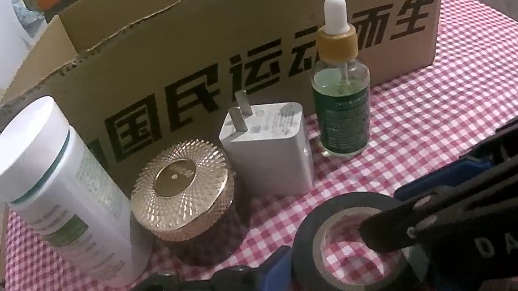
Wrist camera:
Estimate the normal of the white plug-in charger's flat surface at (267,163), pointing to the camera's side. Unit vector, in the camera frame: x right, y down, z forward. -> (-0.14, 0.71, -0.69)
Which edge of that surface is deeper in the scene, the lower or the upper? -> Lower
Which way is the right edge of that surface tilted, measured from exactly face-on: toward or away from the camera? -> Toward
